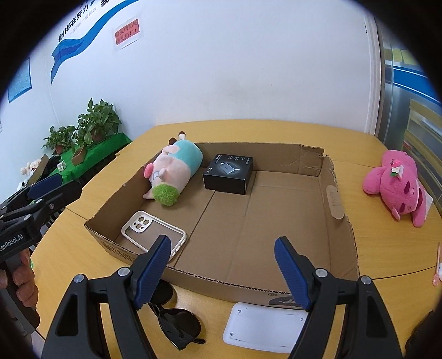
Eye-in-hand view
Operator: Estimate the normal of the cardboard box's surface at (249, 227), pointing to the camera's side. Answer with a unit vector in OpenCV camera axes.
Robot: (-0.12, -0.80, -0.59)
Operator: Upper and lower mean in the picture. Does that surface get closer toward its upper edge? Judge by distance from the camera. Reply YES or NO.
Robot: NO
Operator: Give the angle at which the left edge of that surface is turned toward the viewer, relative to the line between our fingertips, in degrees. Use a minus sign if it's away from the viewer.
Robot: -7
